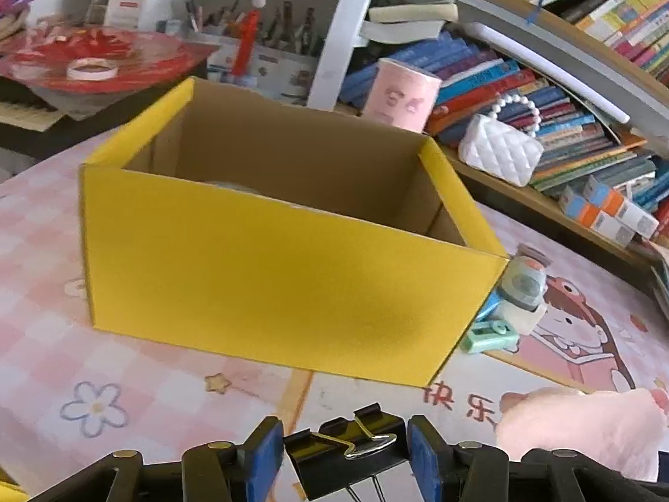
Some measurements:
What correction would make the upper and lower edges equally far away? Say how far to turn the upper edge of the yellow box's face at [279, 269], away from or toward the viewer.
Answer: turn it 37 degrees away from the viewer
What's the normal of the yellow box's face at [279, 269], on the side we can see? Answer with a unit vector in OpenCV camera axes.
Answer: x=0.03, y=0.56, z=-0.83
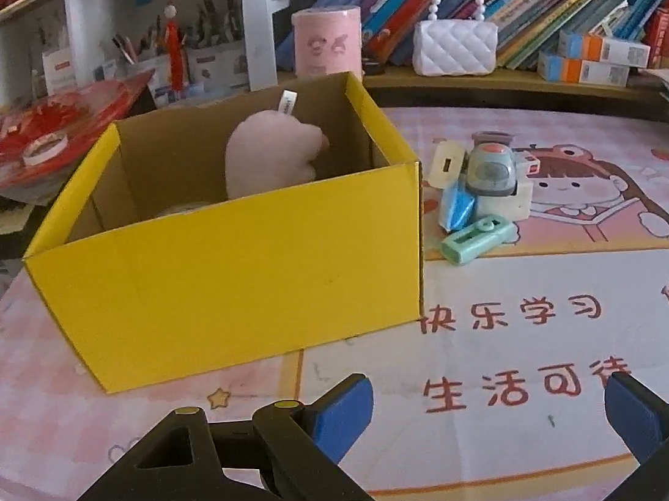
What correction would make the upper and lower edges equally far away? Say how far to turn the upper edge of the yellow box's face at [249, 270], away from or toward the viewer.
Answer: turn it 37 degrees away from the viewer
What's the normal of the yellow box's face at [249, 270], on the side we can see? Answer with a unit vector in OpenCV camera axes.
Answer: x=0.18, y=0.57, z=-0.80
